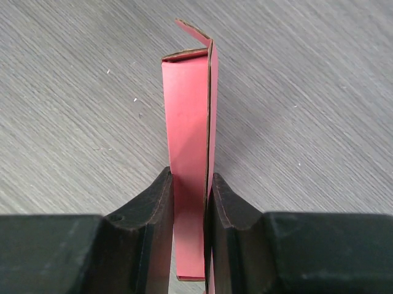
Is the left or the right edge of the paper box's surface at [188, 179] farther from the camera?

Left

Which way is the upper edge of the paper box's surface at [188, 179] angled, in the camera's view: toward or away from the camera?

Toward

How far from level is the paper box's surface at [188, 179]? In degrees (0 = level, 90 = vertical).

19°

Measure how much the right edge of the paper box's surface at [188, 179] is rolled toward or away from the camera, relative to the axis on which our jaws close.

5° toward

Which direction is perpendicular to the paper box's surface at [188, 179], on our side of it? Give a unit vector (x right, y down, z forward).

x=-0.10, y=0.34, z=-0.94

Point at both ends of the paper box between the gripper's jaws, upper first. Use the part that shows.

[191, 20] and [190, 280]

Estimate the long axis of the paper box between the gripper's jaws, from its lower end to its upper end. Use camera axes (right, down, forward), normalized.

x=0.01, y=-0.93, z=-0.36

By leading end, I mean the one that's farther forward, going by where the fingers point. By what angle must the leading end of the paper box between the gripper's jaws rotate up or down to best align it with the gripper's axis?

Turn it 61° down

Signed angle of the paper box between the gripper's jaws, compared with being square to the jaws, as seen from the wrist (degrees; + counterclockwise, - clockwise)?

0

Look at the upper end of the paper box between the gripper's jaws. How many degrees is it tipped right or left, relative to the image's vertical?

0°

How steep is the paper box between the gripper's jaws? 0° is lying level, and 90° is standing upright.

19°

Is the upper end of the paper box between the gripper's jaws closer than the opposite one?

Yep

